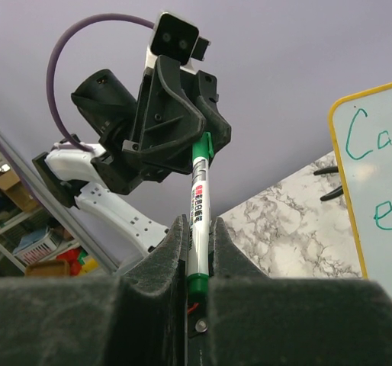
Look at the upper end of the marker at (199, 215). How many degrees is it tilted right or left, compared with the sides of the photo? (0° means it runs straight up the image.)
2 deg right
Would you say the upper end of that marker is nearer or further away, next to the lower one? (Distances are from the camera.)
further away
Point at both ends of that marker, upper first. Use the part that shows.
(202, 132) and (196, 301)
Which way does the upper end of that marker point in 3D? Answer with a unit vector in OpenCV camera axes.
(0.03, -0.54, 0.84)
